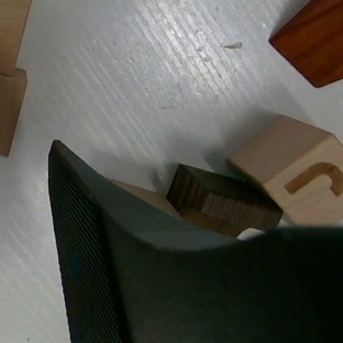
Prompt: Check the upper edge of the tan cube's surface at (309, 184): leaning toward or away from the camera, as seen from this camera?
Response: toward

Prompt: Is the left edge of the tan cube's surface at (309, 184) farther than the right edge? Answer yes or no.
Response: no

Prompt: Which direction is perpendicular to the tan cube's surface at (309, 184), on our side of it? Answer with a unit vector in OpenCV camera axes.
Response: (0.29, 0.34, -0.89)

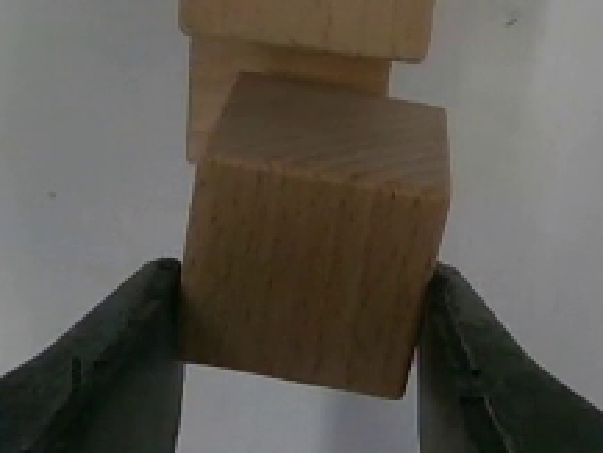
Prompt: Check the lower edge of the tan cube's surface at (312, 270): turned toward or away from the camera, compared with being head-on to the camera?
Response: away

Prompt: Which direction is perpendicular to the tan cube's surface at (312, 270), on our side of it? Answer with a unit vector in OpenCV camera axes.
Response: (-0.09, 0.48, -0.87)

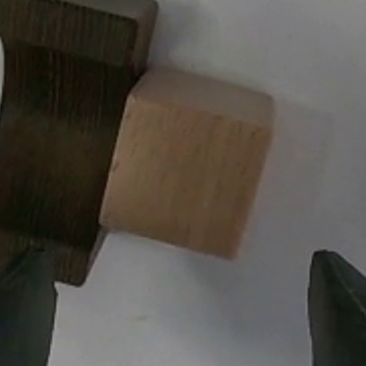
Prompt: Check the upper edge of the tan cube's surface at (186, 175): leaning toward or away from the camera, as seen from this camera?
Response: toward

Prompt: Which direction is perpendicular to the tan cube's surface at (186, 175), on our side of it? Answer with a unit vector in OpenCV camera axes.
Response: (-0.08, 0.32, -0.95)

